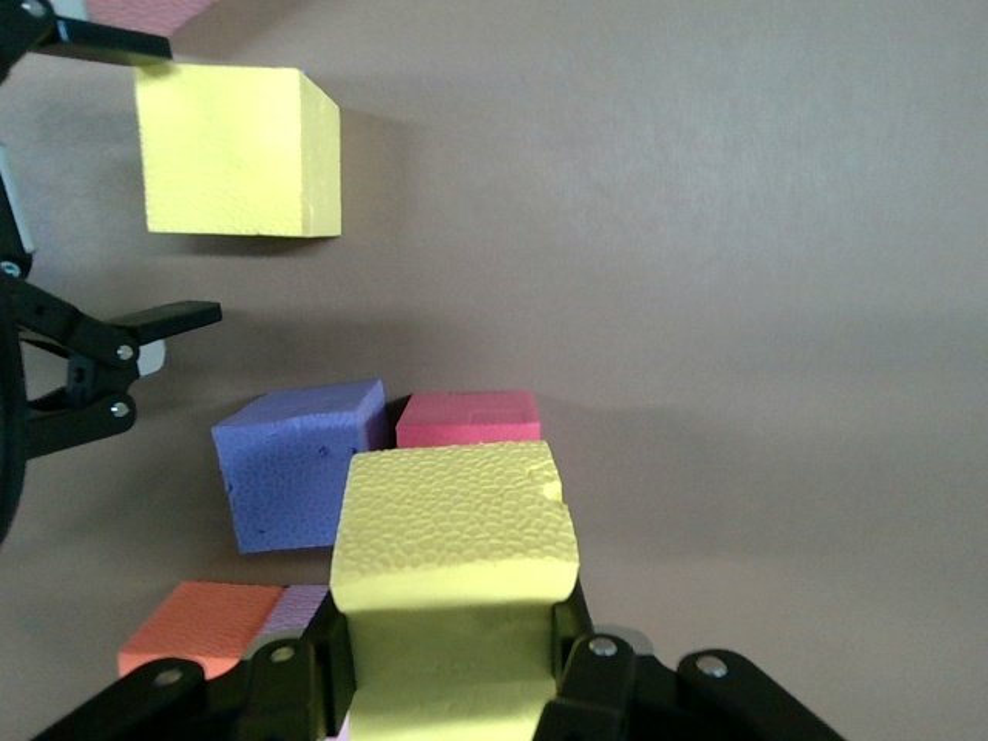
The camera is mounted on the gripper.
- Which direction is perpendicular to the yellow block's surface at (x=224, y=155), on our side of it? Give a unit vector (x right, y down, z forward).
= [0.01, 0.21, -0.98]
